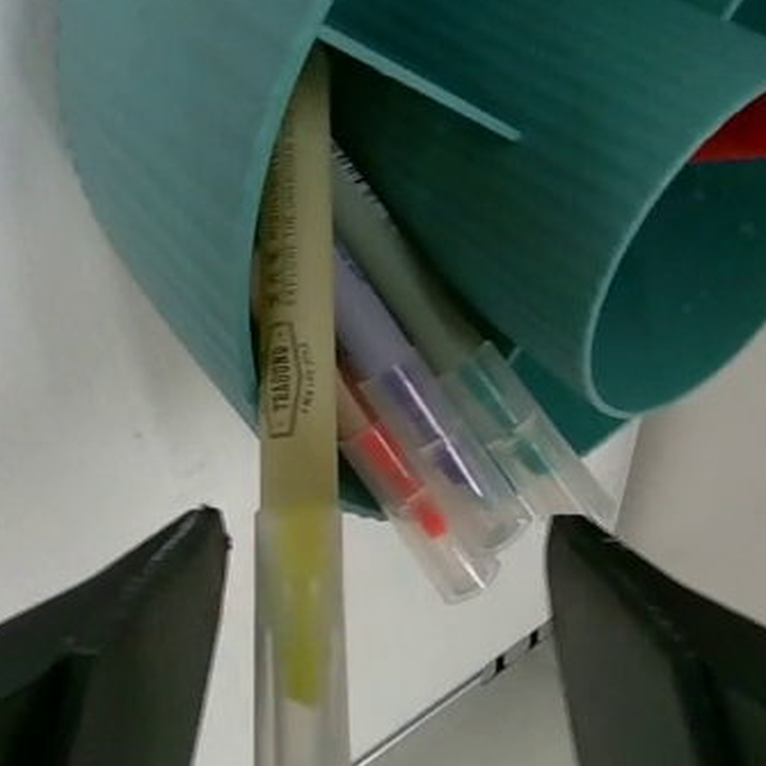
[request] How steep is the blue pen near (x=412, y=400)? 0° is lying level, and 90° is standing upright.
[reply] 53 degrees.
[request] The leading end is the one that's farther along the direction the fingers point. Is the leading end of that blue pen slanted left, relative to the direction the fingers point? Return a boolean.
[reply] True
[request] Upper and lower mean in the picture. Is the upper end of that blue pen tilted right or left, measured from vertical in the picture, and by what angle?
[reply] 33 degrees left.
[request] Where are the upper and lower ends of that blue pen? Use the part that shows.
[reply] (x=320, y=256) and (x=505, y=545)
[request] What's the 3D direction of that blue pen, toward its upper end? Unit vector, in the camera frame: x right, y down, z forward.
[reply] (-0.54, -0.84, 0.02)
